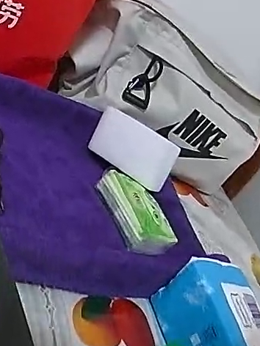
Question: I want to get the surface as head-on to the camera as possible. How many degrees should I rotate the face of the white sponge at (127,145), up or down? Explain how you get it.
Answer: Normal (right, down, forward): [-0.34, -0.12, -0.93]
Result: Turn it down by 11 deg

